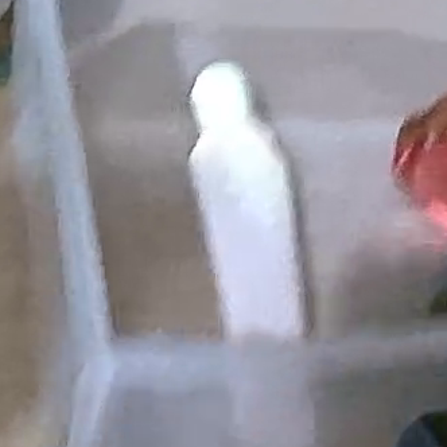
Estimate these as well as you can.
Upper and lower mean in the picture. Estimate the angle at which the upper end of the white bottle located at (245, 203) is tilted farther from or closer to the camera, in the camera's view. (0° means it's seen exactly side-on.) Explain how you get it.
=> Ends: upper (215, 63); lower (272, 343)
Axis, lower to upper (right, down, forward): x=-0.15, y=-0.80, z=0.58
Result: Farther from the camera by 38°.
